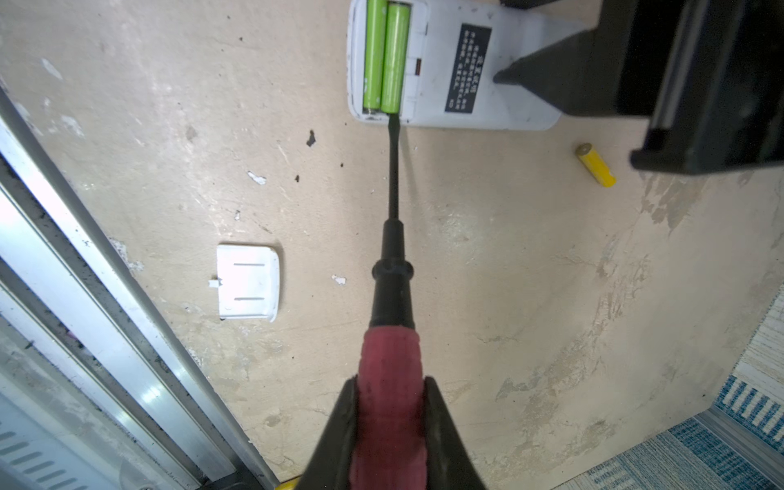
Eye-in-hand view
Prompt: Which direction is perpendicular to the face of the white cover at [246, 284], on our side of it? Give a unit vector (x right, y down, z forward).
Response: x=0.26, y=0.40, z=-0.88

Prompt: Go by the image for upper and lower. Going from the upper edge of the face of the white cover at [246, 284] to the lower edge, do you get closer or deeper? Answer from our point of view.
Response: Deeper.

